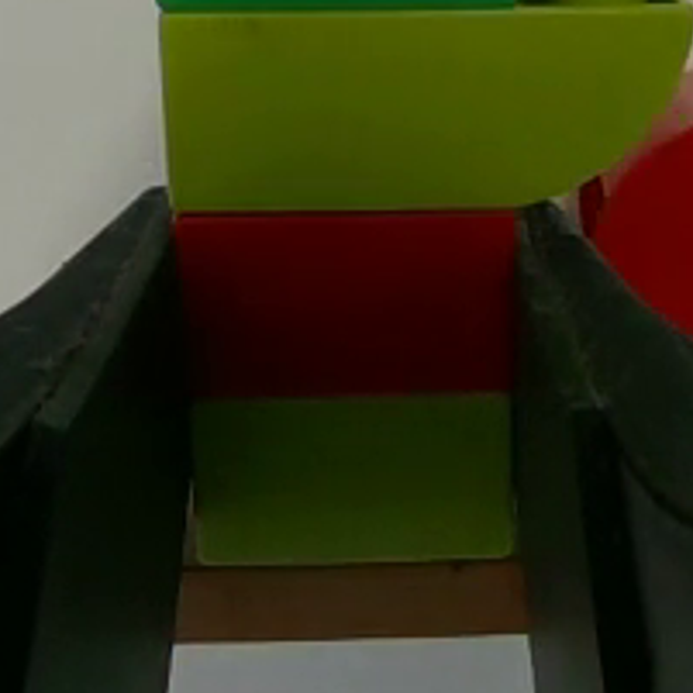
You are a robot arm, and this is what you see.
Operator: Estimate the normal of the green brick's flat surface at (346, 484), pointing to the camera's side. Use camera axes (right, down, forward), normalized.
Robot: [0.00, 0.50, -0.87]
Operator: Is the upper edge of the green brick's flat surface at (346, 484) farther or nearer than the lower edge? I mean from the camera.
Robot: Nearer
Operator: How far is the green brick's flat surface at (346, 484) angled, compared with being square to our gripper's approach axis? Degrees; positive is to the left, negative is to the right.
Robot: -3
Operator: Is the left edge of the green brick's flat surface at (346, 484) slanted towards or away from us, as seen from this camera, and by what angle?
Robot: 0 deg
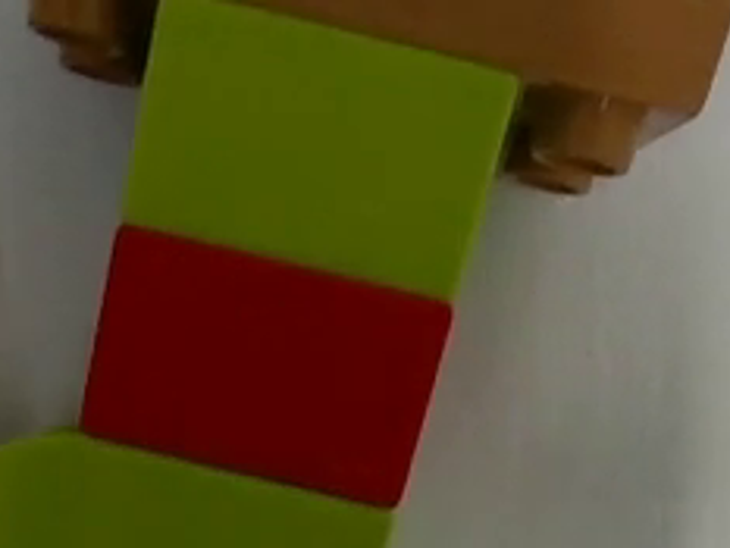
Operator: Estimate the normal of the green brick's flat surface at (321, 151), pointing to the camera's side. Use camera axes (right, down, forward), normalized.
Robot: [0.06, -0.02, -1.00]
